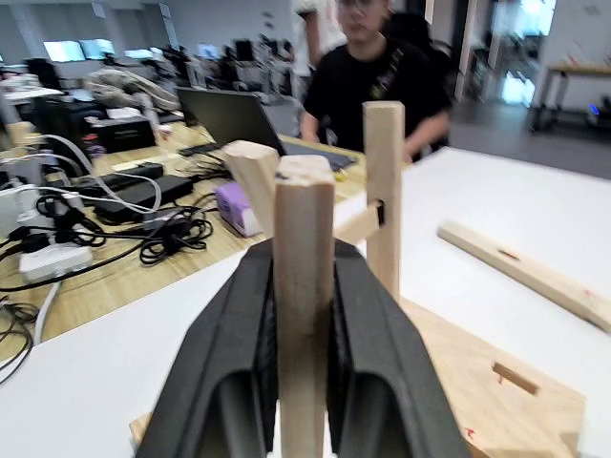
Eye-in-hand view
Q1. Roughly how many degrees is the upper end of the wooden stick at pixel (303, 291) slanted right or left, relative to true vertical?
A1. right by 4°

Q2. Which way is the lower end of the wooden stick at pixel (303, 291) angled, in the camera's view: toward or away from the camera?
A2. away

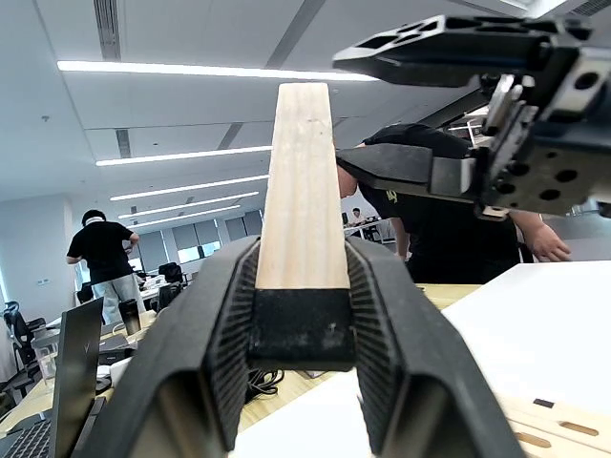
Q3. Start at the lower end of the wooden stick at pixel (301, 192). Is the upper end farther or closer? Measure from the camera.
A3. farther

